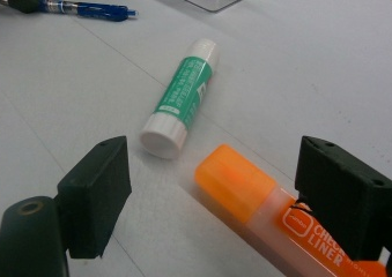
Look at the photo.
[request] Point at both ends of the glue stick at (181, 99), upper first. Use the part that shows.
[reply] (210, 40) and (154, 155)
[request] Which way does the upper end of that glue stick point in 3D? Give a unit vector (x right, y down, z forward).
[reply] x=0.30, y=-0.77, z=0.56
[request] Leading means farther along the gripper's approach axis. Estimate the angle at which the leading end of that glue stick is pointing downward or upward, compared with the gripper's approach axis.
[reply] Up by 36 degrees.
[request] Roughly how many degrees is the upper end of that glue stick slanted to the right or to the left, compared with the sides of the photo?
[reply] Right by 26 degrees.
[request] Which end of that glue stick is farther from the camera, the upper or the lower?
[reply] Upper.
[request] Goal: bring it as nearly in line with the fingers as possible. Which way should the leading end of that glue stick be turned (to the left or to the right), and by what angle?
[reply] Turn it left by 22 degrees.
